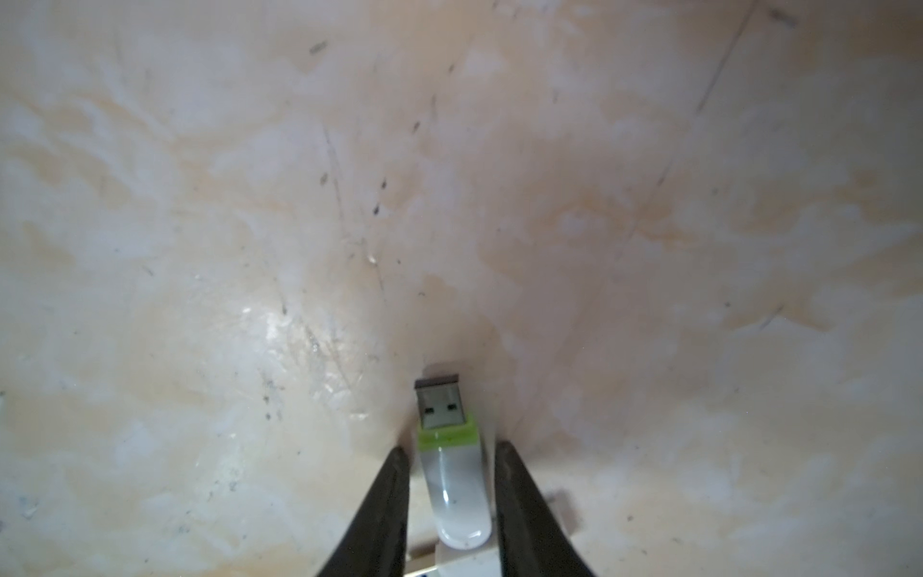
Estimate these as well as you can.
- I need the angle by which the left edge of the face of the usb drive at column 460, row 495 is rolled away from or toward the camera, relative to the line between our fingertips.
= toward by 5 degrees
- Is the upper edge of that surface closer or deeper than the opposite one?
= closer
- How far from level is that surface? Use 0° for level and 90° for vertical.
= 4 degrees
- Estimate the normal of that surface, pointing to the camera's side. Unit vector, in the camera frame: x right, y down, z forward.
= (0.12, 0.34, -0.93)
